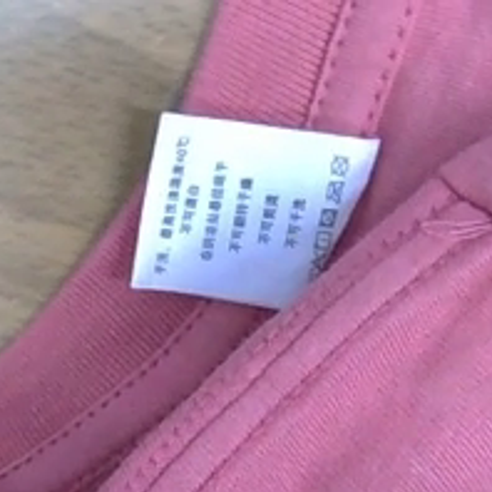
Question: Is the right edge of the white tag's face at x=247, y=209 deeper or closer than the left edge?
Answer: deeper

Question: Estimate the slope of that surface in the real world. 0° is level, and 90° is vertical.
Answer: 0°

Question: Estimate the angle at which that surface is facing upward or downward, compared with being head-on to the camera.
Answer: 5° down

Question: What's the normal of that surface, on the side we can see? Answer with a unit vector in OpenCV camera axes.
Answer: (0.16, 0.11, -0.98)

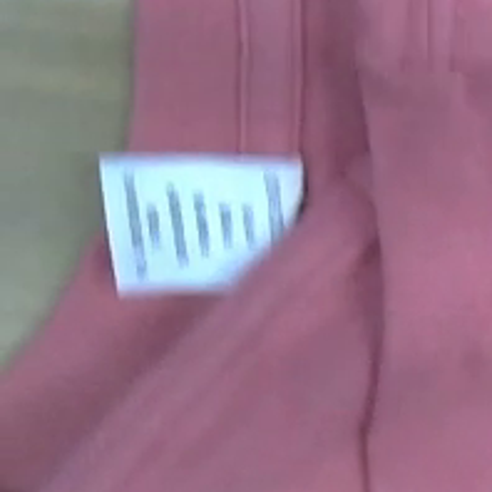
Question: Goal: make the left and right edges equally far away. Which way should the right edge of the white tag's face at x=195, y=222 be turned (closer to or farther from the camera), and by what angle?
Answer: 0°

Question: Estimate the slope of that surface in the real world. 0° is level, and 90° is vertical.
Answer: 4°

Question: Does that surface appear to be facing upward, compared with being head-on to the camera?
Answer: no

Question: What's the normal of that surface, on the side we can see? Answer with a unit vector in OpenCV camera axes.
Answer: (0.04, 0.25, -0.97)

